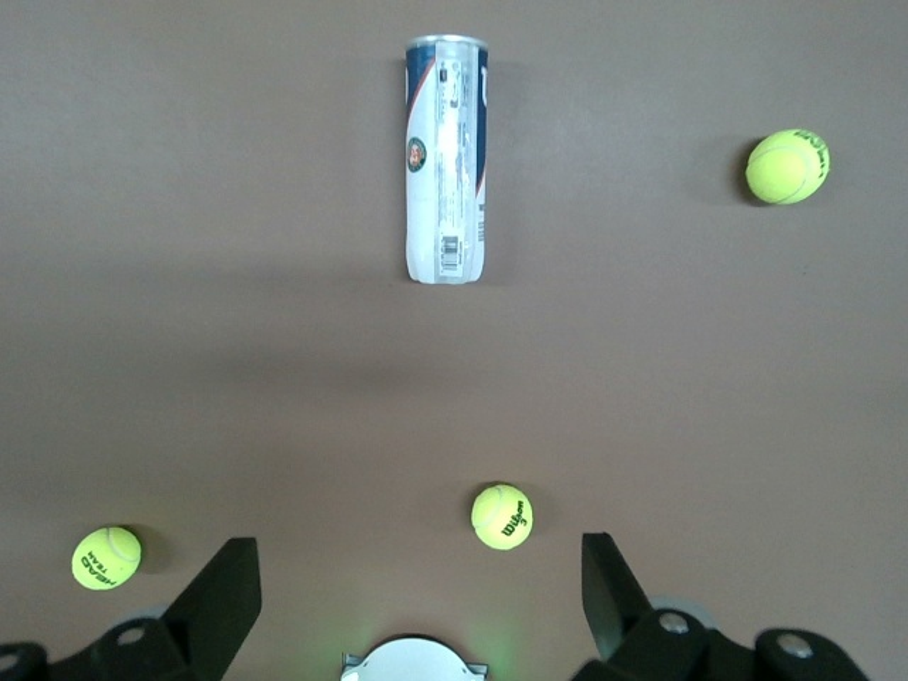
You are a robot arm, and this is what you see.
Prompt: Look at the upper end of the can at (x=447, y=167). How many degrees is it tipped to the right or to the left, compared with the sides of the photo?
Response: 0°.

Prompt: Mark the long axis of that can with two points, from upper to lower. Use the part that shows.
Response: (x=446, y=36) and (x=448, y=283)

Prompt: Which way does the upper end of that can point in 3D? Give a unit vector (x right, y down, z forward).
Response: x=-0.01, y=-0.97, z=-0.25

